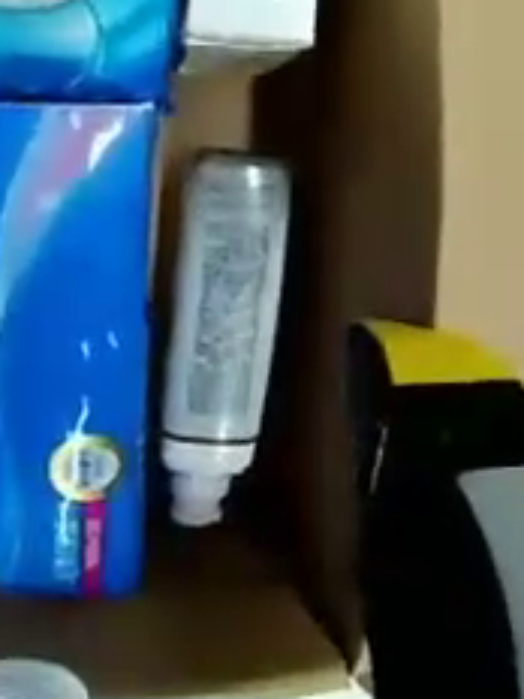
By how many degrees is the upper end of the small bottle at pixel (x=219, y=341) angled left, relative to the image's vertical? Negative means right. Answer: -7
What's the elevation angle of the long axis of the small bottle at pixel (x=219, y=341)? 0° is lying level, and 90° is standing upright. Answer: 1°
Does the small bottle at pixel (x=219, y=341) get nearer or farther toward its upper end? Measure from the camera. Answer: nearer
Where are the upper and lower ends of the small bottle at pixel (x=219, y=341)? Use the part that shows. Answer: (x=236, y=153) and (x=191, y=526)
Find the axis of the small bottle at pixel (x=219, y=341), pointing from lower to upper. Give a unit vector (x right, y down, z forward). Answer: x=0.09, y=-0.95, z=-0.30
